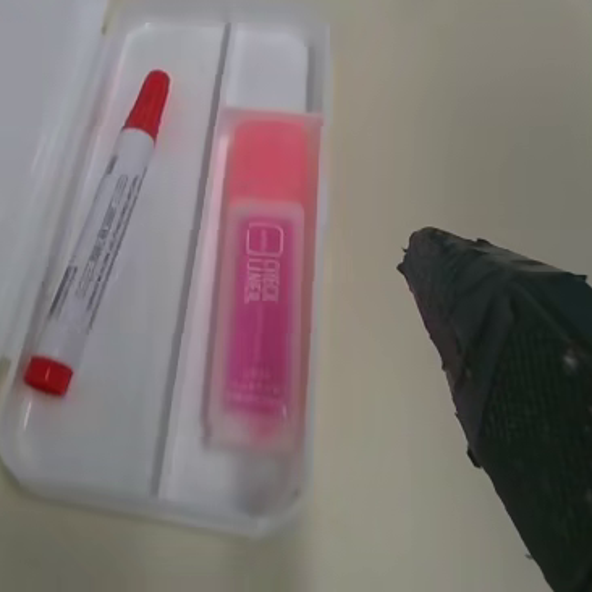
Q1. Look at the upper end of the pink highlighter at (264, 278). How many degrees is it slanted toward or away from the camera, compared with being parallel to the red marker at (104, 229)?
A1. Toward the camera by 1°.

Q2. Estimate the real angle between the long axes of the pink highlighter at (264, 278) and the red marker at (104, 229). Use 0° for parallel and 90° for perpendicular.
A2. 8°.

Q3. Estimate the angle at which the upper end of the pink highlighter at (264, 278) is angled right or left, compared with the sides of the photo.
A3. Right by 4°.

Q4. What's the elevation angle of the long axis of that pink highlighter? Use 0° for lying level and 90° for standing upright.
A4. 2°.

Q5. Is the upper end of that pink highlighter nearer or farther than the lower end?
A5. Farther.

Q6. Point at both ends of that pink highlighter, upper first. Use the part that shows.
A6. (275, 114) and (252, 450)

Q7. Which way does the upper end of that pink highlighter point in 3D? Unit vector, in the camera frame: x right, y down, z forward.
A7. [0.05, -0.92, 0.39]

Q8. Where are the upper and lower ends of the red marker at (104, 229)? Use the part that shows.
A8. (162, 71) and (44, 391)

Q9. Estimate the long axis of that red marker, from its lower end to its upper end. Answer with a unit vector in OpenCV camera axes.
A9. [0.18, -0.89, 0.42]

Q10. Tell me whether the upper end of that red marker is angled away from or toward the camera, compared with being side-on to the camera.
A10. Away from the camera.

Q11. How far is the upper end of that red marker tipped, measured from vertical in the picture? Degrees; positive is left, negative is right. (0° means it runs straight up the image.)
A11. -20

